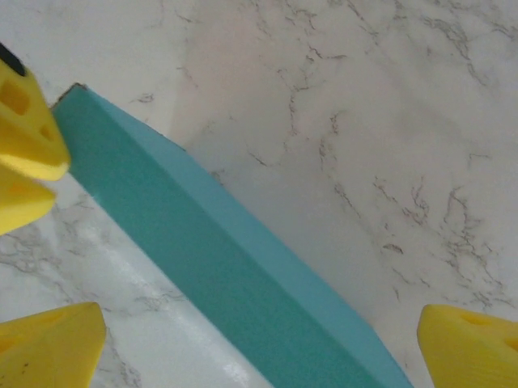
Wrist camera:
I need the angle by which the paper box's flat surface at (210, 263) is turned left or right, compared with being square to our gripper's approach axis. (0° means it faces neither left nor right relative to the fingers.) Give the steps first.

Normal (right, down, forward): x=-0.07, y=-0.02, z=-1.00
Fingers: x=0.01, y=-0.41, z=0.91
Result: Left by 4°

